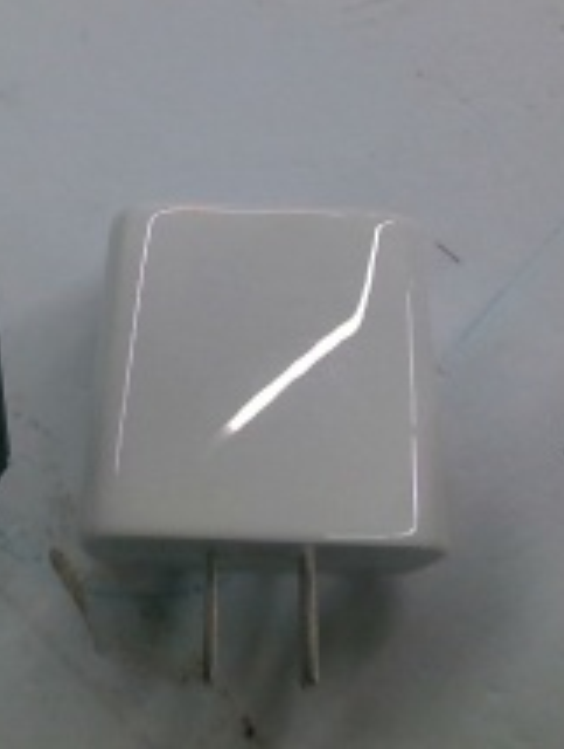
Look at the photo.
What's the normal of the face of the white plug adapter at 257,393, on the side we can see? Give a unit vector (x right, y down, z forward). (0.10, -0.37, -0.92)
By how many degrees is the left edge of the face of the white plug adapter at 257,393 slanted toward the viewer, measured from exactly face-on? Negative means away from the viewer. 4
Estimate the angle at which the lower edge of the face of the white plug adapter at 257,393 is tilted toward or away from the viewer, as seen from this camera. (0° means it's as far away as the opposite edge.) 20° toward the viewer
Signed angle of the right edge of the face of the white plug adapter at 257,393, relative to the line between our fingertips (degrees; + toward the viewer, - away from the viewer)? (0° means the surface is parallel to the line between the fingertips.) -1
